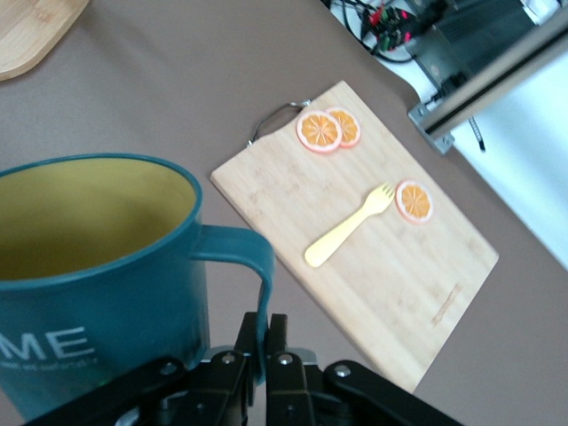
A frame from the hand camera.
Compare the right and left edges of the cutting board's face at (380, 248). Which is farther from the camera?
right

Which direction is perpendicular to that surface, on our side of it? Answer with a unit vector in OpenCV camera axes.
[0.31, -0.28, -0.91]

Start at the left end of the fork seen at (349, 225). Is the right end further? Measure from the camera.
yes

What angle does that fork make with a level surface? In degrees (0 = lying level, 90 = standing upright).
1°

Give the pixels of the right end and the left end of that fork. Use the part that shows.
(392, 187) and (306, 262)

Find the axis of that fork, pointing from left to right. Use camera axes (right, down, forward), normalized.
[0.73, -0.55, 0.41]

